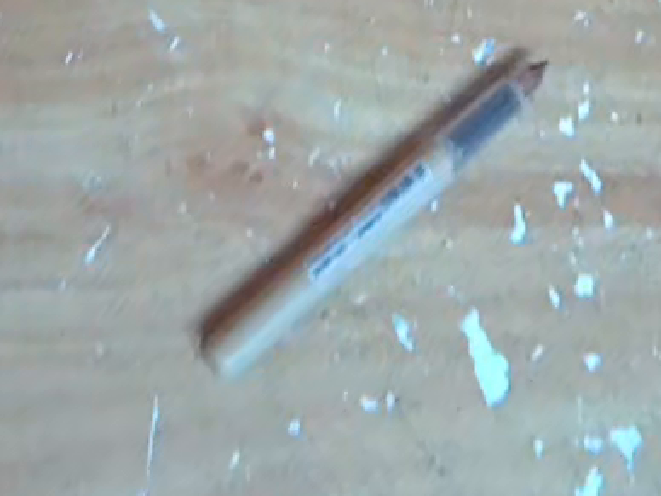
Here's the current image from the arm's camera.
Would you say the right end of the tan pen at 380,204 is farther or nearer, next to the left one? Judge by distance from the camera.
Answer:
Farther.
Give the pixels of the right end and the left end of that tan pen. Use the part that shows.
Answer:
540,58 and 208,360
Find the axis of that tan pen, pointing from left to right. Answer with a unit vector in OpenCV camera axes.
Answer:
x=0.76, y=-0.57, z=0.32
